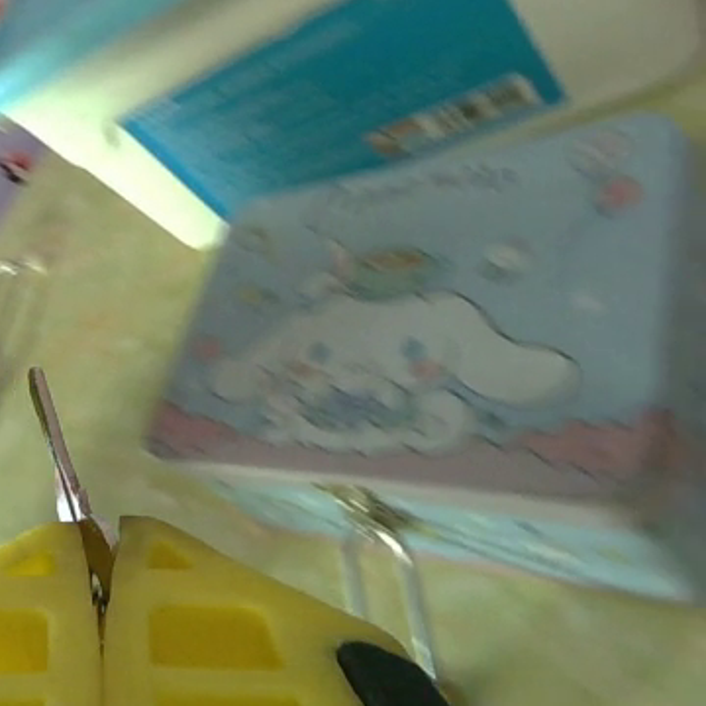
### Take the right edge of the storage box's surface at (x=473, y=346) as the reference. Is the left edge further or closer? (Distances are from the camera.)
further

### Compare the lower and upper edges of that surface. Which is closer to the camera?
the lower edge

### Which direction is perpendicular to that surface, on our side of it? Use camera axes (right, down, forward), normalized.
(-0.48, -0.49, -0.72)

